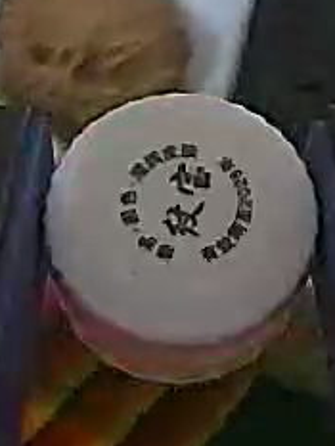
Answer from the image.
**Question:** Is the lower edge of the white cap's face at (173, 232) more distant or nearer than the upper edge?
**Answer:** nearer

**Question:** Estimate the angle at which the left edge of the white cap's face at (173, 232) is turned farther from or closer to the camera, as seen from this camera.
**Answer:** 1° farther

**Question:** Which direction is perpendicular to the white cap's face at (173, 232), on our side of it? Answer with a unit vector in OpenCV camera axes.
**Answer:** [-0.03, -0.27, -0.96]

